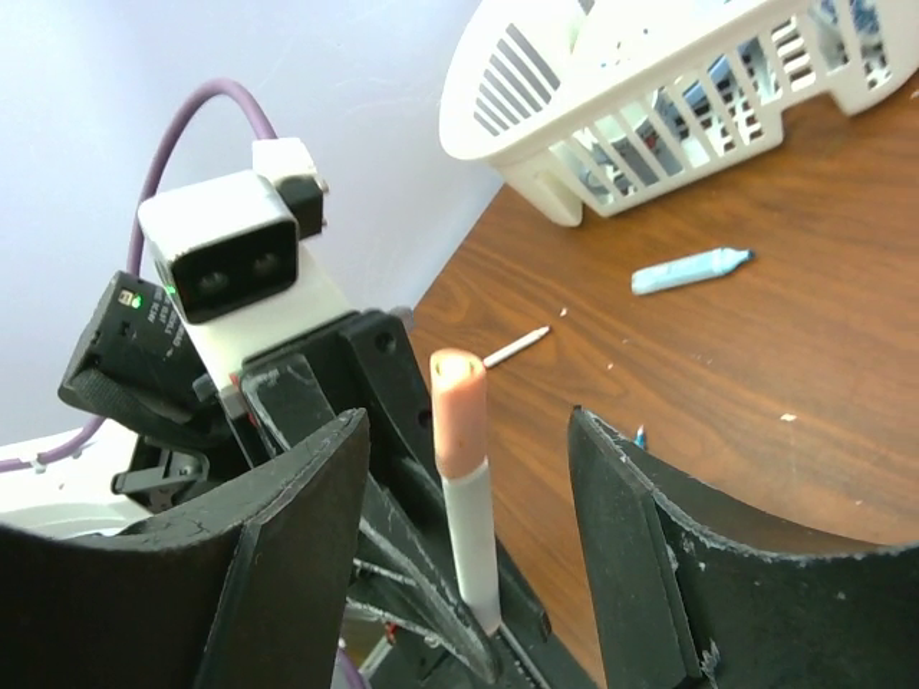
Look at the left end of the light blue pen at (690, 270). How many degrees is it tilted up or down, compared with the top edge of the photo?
down by 14°
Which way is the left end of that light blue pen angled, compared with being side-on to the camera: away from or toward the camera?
away
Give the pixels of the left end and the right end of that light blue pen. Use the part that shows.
(631, 285) and (753, 253)
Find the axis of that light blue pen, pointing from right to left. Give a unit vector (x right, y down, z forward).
[-0.75, 0.18, 0.63]
